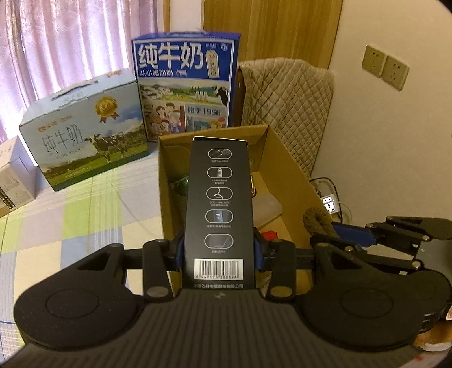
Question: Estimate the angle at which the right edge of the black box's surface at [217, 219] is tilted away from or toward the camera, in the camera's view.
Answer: 3° away

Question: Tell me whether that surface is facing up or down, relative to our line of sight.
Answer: up

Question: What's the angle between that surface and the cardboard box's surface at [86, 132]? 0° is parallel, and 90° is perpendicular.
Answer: 79°

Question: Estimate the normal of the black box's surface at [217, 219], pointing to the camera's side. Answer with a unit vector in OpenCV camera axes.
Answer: x=0.08, y=-0.48, z=-0.88

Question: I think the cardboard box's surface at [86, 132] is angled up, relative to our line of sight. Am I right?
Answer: no

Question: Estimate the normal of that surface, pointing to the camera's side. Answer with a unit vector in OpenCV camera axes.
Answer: x=0.52, y=0.67, z=-0.53

